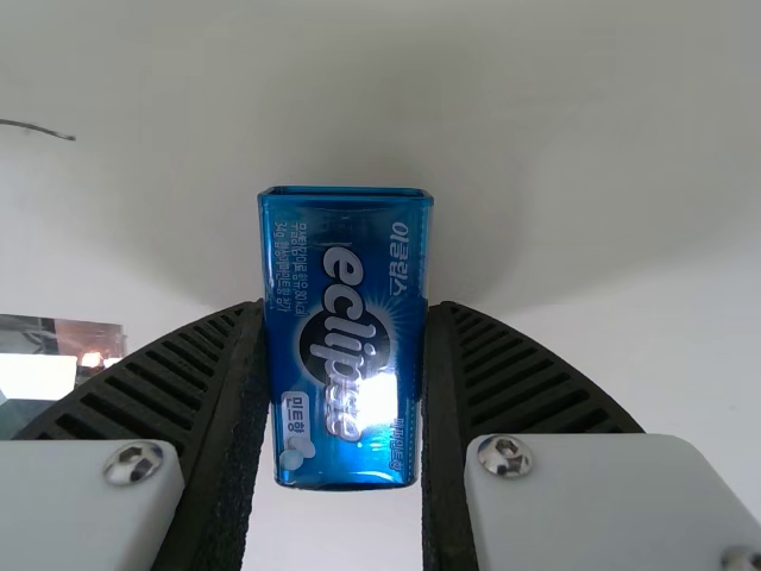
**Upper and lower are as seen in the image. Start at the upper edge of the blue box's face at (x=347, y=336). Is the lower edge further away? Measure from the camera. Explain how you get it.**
Normal (right, down, forward): x=0.01, y=0.23, z=-0.97
Result: Yes.

